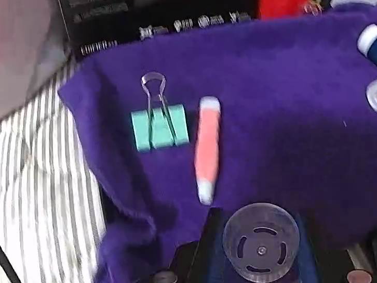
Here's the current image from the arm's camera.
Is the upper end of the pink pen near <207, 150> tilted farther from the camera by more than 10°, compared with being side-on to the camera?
yes

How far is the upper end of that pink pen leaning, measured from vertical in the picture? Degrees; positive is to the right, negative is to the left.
3

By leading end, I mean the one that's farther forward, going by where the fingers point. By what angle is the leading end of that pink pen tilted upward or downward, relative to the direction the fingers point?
upward by 40°

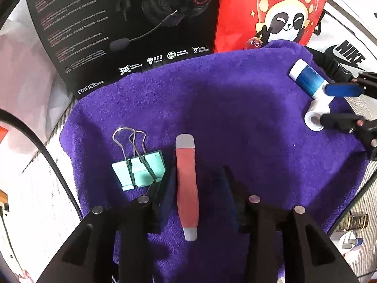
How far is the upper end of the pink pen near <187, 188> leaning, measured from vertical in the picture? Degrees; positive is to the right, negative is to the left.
-4

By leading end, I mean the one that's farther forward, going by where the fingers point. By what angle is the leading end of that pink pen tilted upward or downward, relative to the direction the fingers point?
upward by 48°

